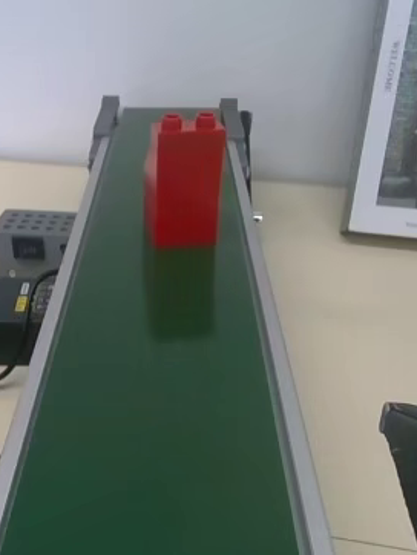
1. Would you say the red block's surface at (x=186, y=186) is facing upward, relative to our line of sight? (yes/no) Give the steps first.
Normal (right, down, forward): [0.18, 0.49, -0.85]
Result: no
